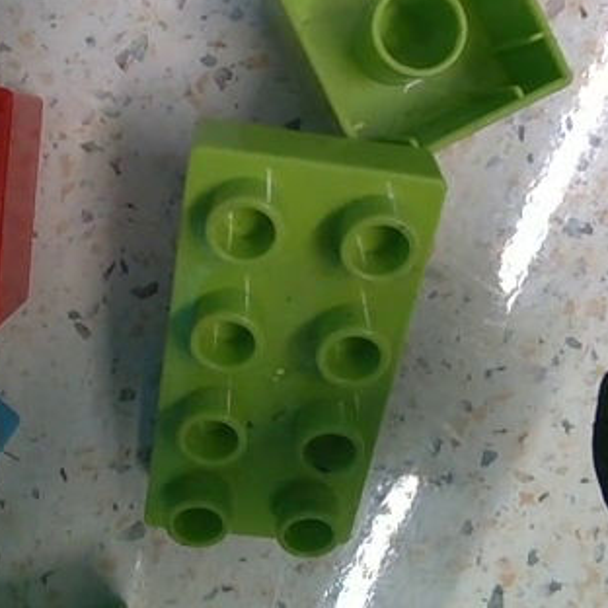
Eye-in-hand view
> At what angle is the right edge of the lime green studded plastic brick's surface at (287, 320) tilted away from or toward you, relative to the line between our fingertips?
0 degrees
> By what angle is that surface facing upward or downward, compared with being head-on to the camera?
32 degrees down
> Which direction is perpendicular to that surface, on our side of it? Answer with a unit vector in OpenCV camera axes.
x=0.01, y=0.52, z=-0.86
